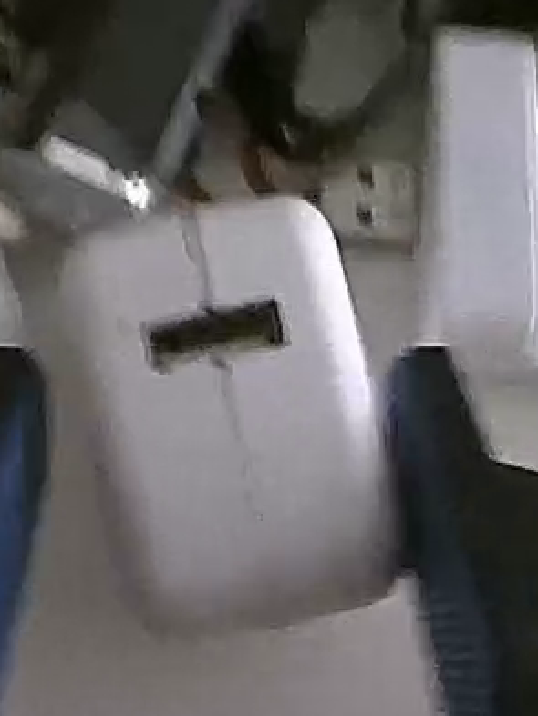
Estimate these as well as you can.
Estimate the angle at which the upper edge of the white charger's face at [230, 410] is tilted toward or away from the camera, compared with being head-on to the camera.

2 degrees away

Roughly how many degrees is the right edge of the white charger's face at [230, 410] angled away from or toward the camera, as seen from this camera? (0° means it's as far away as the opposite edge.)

0 degrees

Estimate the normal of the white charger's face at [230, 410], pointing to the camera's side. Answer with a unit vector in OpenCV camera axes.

(0.03, -0.07, -1.00)

